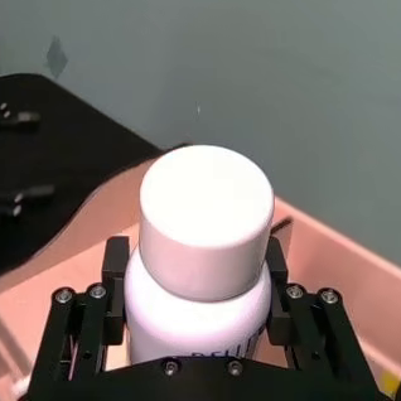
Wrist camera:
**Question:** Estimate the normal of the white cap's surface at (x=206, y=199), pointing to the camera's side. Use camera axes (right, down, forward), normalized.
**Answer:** x=0.02, y=-0.70, z=-0.71

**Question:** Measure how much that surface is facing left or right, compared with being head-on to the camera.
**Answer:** Right by 2 deg.

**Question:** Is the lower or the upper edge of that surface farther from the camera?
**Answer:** The upper edge.

